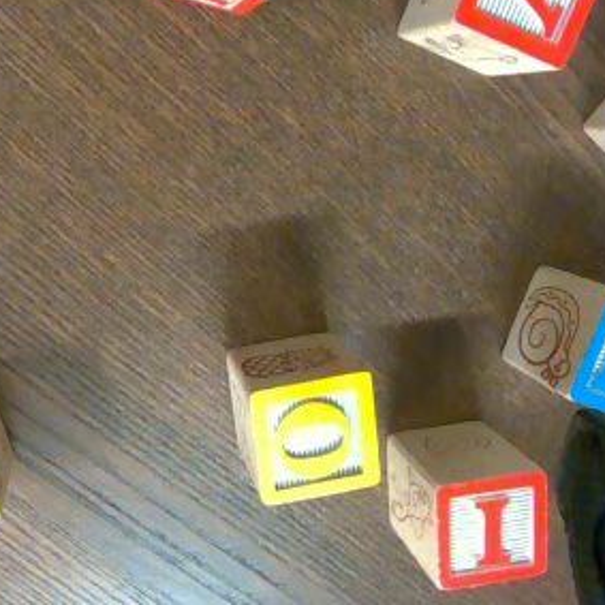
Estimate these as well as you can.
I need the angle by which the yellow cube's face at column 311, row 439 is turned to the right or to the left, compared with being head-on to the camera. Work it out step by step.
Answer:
Normal (right, down, forward): [0.26, 0.26, -0.93]
Result: Right by 17 deg.
